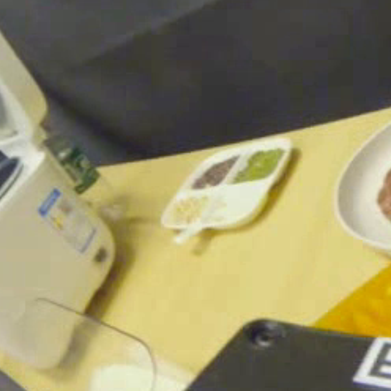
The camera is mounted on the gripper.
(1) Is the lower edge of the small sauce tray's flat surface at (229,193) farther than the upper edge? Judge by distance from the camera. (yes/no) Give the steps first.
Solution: Normal (right, down, forward): x=-0.58, y=-0.71, z=-0.41
Result: No
